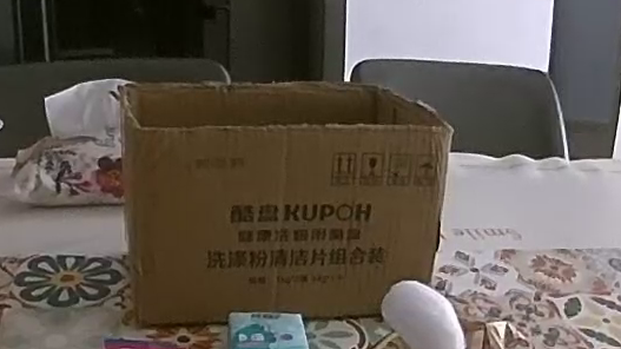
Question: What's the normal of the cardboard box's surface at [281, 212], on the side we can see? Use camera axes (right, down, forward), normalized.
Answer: [0.26, 0.35, -0.90]

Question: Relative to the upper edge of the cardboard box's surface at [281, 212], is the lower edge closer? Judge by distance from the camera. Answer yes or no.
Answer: No

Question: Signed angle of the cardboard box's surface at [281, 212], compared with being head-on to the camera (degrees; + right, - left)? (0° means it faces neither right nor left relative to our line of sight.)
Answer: 14

